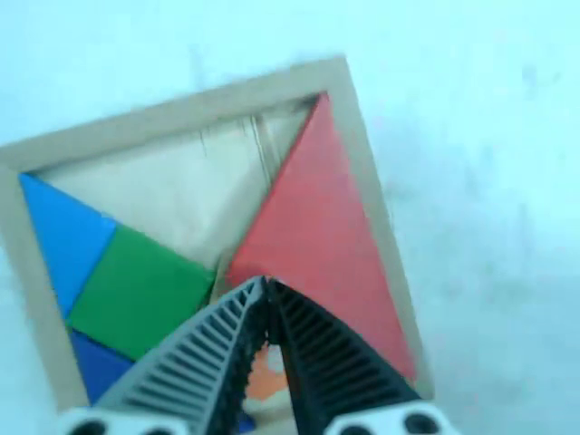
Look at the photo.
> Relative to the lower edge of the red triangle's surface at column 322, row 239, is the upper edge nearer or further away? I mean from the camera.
Nearer.
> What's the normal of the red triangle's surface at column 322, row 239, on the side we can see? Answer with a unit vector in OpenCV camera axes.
(0.07, 0.10, -0.99)
